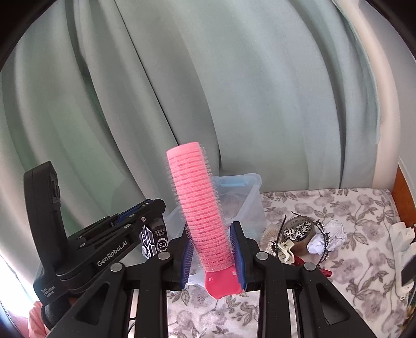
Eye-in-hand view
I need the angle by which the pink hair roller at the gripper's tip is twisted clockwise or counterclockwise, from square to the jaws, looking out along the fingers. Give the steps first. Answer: Ends: upper (182, 144); lower (228, 296)
Axis, lower to upper (right, down, forward): [-0.27, -0.96, 0.06]
Fingers: [0.02, -0.17, 0.99]
Result: 16 deg counterclockwise
